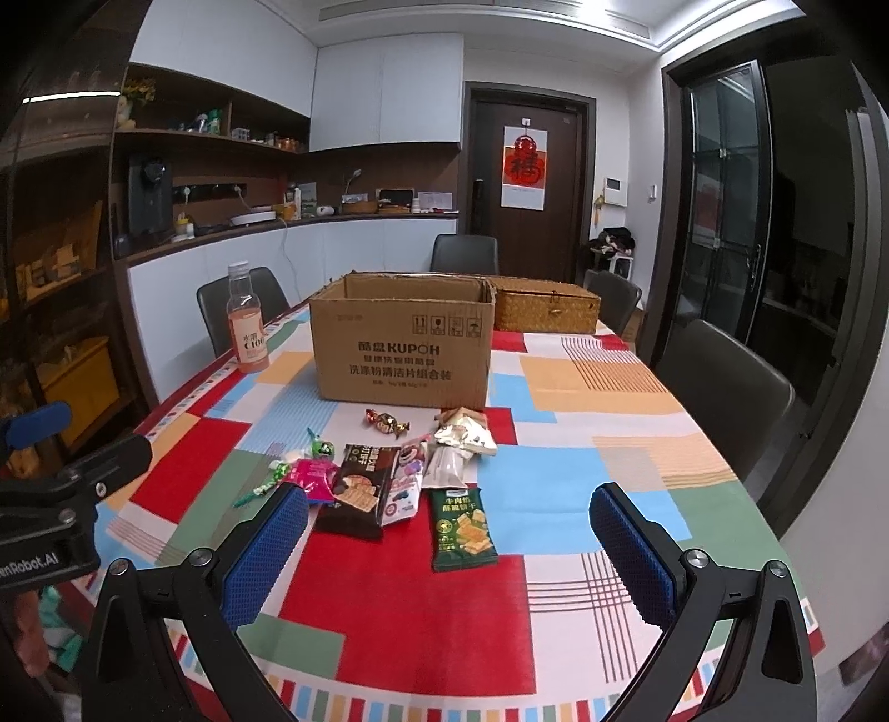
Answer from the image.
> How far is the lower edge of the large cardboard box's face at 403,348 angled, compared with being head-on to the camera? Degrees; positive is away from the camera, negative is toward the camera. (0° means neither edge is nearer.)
26
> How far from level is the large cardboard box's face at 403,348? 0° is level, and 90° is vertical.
87°
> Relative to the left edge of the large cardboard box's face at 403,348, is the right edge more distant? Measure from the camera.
no
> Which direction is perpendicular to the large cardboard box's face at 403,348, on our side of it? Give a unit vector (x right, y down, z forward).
x=-0.08, y=0.46, z=-0.89
